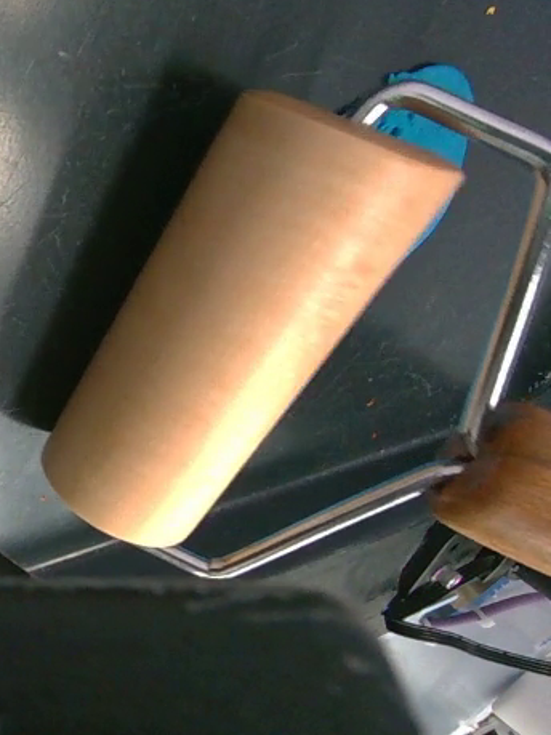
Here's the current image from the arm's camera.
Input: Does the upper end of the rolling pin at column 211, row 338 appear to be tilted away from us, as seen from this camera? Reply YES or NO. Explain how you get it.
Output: Ends: upper column 353, row 120; lower column 89, row 523
Axis, lower to upper (right, down, forward): (0.52, -0.80, -0.30)
Result: NO
